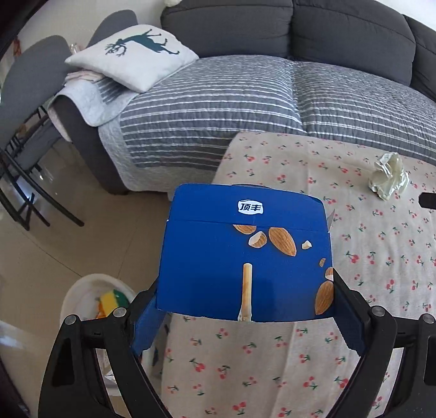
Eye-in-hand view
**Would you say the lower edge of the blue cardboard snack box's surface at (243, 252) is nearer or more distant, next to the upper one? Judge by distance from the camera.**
Nearer

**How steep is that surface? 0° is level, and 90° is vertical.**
10°

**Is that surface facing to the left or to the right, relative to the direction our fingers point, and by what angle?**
To the right by 6°

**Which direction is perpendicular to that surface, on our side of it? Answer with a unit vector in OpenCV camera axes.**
(-0.06, -0.46, -0.88)

